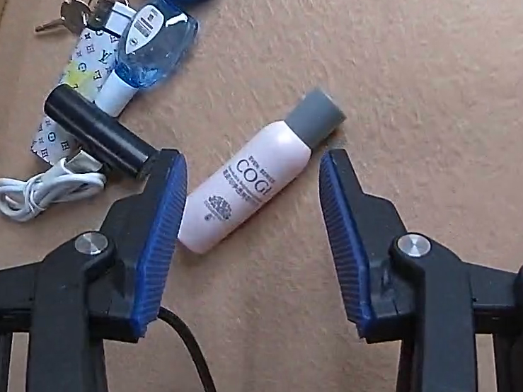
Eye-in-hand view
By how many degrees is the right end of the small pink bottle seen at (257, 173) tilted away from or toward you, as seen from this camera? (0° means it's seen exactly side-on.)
toward by 6 degrees
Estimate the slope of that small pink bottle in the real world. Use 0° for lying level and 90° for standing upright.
5 degrees
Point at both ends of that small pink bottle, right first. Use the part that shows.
(332, 100) and (181, 243)
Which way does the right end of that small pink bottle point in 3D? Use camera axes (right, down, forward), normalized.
[0.72, -0.69, -0.13]
